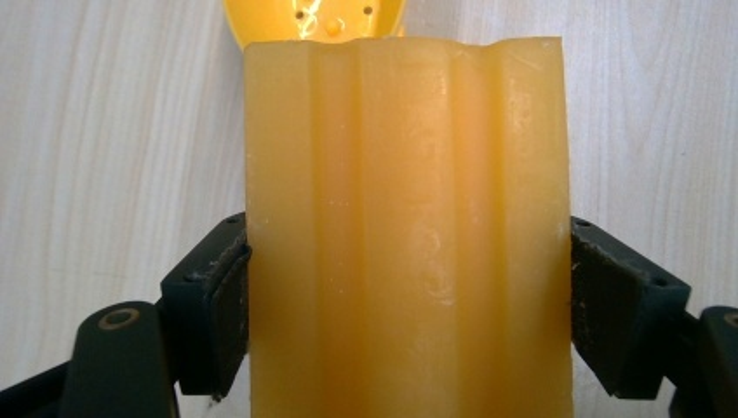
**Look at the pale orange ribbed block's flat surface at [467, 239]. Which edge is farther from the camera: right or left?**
right

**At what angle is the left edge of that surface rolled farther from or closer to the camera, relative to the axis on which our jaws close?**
closer by 6°

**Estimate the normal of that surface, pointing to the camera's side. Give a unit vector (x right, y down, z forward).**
x=0.11, y=0.01, z=-0.99

